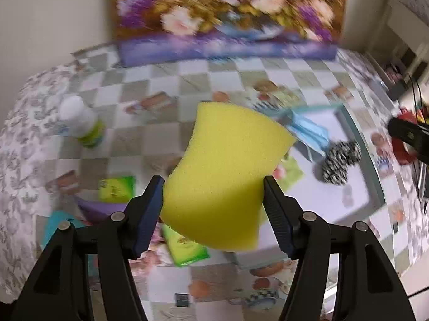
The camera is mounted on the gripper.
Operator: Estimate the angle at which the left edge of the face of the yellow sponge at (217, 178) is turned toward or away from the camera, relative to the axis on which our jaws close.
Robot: 0°
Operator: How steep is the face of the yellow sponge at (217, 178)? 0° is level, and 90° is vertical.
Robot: 4°
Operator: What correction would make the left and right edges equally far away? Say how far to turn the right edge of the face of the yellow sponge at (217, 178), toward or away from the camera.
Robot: turn it toward the camera by 2°
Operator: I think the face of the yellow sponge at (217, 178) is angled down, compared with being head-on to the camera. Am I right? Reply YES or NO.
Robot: NO
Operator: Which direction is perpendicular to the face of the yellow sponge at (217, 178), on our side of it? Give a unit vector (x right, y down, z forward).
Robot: x=0.03, y=-0.30, z=-0.95
